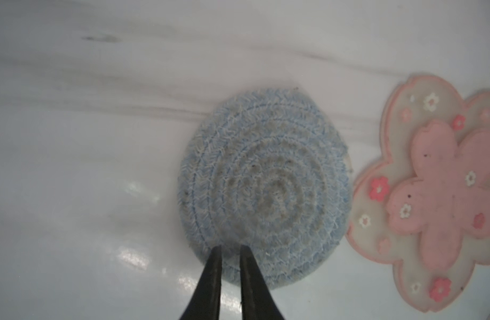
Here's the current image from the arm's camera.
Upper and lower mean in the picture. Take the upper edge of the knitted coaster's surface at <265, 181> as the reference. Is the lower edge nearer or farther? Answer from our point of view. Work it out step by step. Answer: Normal (right, down, forward): (0.21, 0.10, -0.97)
Result: farther
